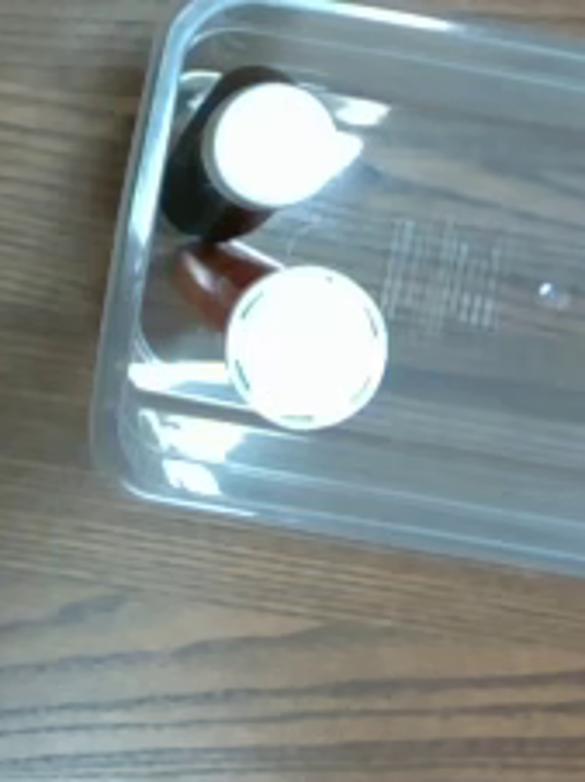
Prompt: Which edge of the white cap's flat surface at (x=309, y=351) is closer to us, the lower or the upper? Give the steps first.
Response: Normal (right, down, forward): [0.17, 0.25, -0.95]
Result: The upper edge

